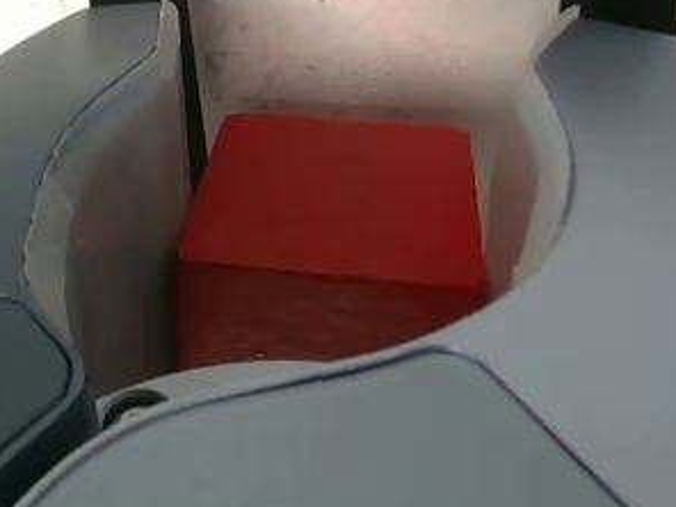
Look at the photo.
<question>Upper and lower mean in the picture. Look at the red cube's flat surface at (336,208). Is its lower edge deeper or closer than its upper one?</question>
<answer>Closer</answer>
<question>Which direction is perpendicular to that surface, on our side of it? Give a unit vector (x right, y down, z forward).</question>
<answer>[0.01, -0.72, -0.69]</answer>
